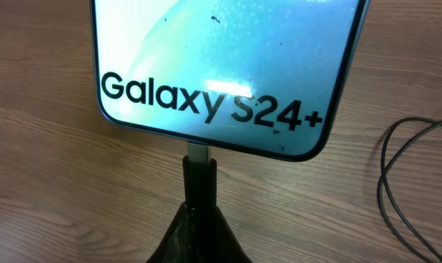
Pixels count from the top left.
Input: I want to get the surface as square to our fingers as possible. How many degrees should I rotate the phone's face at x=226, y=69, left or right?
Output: turn it 16 deg right
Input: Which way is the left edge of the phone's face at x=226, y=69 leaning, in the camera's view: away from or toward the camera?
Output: away
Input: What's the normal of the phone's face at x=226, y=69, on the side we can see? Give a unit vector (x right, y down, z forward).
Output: x=-0.23, y=0.34, z=-0.91
